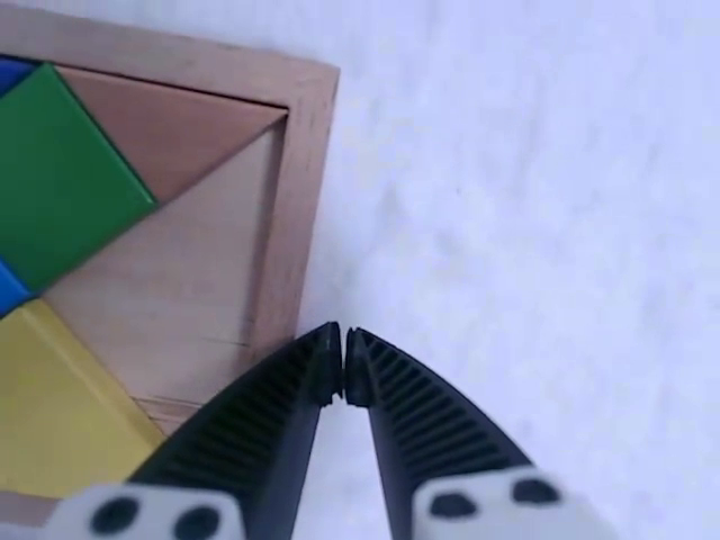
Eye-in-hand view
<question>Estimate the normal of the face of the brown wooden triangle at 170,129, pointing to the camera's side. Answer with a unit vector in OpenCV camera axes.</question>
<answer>[0.04, 0.22, -0.98]</answer>
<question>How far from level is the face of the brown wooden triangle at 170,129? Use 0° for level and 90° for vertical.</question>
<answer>2 degrees</answer>
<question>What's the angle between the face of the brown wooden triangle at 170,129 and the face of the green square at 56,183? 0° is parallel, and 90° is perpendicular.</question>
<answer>2 degrees</answer>
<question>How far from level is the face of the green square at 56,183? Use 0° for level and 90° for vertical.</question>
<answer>3 degrees</answer>
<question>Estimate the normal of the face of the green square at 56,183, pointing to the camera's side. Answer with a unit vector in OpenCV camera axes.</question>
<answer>[0.06, 0.20, -0.98]</answer>
